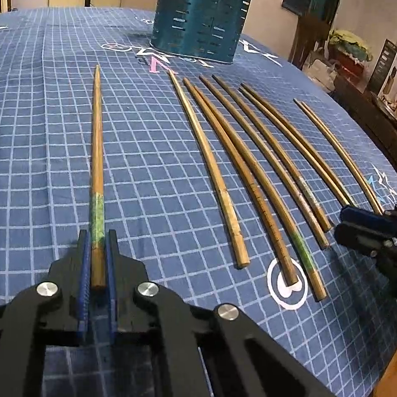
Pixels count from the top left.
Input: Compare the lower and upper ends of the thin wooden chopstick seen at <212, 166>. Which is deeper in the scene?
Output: the upper end
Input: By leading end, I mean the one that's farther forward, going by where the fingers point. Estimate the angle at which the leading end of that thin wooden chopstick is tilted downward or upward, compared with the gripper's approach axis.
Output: upward by 33 degrees
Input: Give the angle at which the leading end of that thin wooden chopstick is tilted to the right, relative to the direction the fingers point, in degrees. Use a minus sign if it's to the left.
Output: 1
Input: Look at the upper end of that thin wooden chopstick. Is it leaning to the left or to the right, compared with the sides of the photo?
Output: to the left
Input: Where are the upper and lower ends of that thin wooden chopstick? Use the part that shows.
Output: <169, 70> and <244, 266>
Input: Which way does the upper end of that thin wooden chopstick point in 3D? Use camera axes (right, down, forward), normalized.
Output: x=-0.23, y=-0.79, z=0.57
